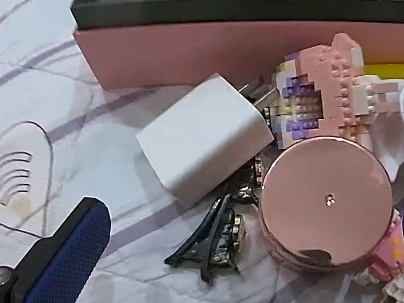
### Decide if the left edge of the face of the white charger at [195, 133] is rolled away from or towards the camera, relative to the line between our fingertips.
away from the camera

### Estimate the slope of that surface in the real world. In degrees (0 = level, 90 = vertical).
19°

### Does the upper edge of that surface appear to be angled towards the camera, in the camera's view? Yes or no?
no

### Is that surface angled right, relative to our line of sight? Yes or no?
no

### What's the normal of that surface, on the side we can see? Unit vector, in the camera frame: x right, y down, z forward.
x=-0.41, y=-0.48, z=-0.78

